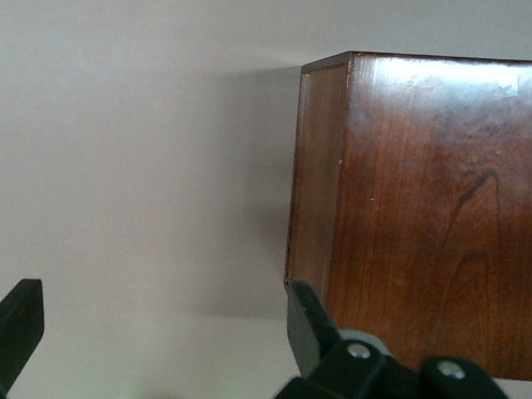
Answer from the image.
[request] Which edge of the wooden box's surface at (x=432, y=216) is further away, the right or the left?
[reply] The right edge.
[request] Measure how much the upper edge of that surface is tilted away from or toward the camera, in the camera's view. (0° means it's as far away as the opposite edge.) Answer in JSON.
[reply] {"direction": "toward", "degrees": 17}
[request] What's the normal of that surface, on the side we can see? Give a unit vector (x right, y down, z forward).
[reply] (0.14, 0.23, -0.96)
